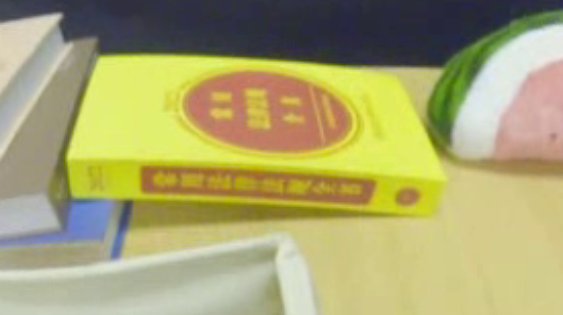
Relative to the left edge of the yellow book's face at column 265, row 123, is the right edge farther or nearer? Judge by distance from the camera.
Farther

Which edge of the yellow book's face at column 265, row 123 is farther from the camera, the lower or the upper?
Upper

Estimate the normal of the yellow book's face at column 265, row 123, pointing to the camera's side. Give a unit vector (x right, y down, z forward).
(0.13, -0.80, -0.58)

